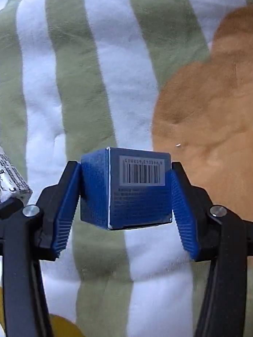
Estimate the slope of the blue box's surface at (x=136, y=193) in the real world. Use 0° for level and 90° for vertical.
46 deg

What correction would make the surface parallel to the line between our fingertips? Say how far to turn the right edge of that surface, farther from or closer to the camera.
turn it closer to the camera by 25 deg

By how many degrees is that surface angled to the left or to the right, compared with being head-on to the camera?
right by 29 deg

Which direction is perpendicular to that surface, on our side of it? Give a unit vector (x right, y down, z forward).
x=0.45, y=-0.12, z=-0.89

